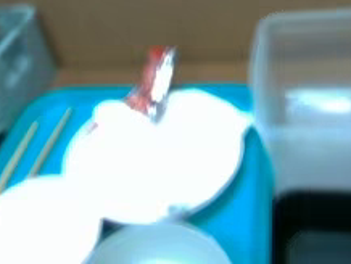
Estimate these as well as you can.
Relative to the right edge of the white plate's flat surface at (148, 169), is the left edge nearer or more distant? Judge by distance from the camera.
more distant
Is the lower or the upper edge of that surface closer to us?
the lower edge
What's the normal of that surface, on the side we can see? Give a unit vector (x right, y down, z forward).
[-0.14, -0.77, -0.63]
